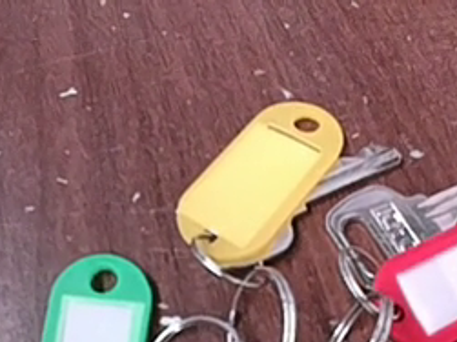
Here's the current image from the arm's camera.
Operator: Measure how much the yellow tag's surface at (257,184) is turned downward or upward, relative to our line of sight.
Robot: Upward by 34 degrees.
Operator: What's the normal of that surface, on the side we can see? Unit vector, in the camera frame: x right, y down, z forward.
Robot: [-0.02, -0.58, -0.82]
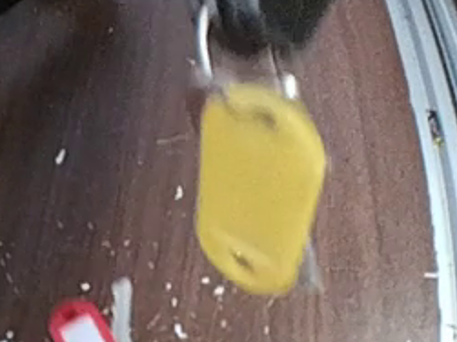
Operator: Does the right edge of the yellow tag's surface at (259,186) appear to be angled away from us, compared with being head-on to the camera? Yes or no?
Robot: No.
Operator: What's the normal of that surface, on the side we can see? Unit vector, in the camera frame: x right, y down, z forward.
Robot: [-0.35, 0.59, -0.73]
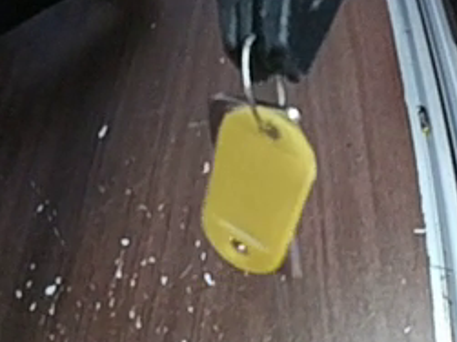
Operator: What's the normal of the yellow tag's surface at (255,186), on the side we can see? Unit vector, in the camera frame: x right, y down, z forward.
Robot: [-0.50, 0.54, -0.67]
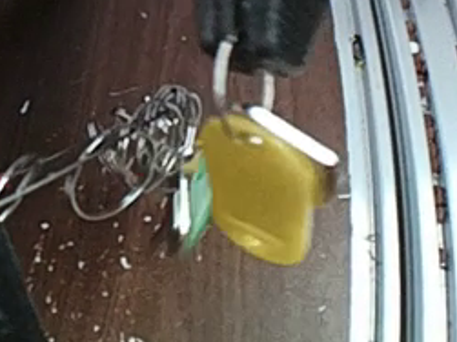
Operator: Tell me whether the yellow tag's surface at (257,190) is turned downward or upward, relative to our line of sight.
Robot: Downward.
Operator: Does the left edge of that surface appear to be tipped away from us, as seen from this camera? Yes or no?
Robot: Yes.
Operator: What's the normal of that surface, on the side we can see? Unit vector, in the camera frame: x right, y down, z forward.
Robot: [-0.37, 0.74, -0.56]
